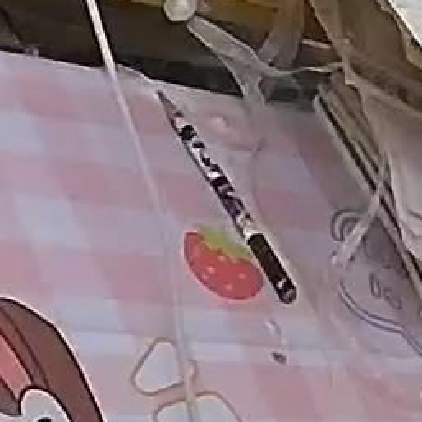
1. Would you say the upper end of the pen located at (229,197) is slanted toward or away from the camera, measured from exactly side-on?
Away.
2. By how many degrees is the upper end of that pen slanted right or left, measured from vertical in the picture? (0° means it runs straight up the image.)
Left by 32 degrees.
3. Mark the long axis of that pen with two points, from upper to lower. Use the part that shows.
(160,94) and (293,302)
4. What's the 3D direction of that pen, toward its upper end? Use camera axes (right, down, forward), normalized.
(-0.46, -0.68, 0.57)
